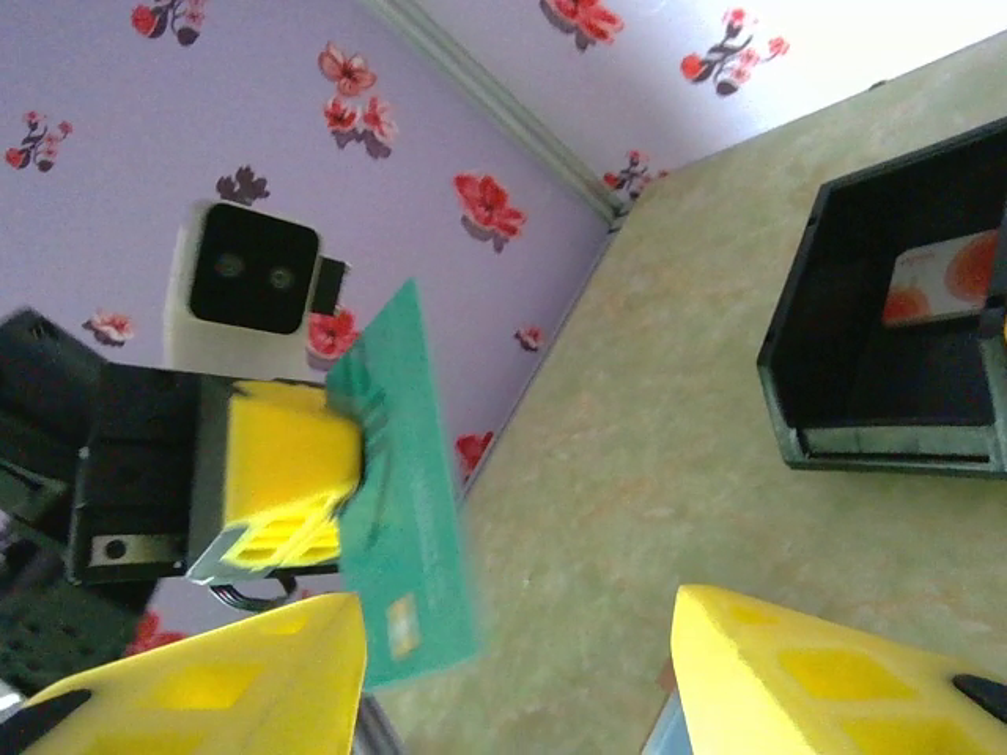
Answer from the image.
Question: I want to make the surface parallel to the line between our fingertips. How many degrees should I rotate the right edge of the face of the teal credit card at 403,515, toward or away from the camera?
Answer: turn it away from the camera by 49°

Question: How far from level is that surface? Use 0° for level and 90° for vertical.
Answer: 26°

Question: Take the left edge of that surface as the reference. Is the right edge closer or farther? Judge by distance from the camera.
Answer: closer

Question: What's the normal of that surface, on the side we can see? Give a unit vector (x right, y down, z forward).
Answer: [-0.77, -0.15, -0.62]

